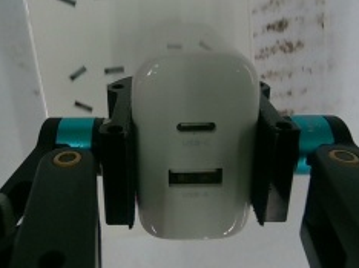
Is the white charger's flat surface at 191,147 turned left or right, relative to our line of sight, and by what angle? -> right by 6°
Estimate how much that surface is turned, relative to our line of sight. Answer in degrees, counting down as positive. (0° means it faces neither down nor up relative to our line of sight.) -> 23
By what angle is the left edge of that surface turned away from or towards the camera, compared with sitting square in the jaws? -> away by 2°
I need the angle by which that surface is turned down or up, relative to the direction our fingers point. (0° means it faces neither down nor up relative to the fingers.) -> up by 6°
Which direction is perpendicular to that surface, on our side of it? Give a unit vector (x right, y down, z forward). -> (0.06, 0.35, -0.93)
